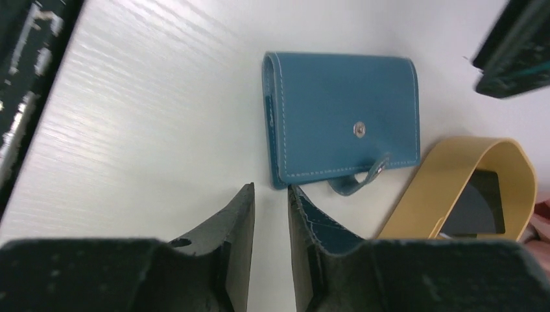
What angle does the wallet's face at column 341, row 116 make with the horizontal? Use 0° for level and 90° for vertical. 8°.
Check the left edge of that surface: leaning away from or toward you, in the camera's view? Toward me.
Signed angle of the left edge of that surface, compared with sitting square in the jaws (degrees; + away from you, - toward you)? -22
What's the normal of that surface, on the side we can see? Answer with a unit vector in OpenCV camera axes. (0.38, 0.02, -0.92)
